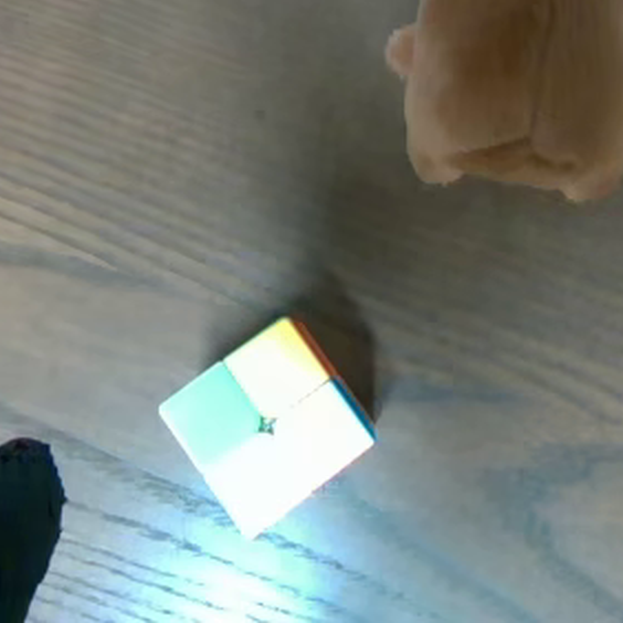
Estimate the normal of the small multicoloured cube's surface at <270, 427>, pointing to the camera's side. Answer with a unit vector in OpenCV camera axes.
(-0.08, -0.06, -0.99)
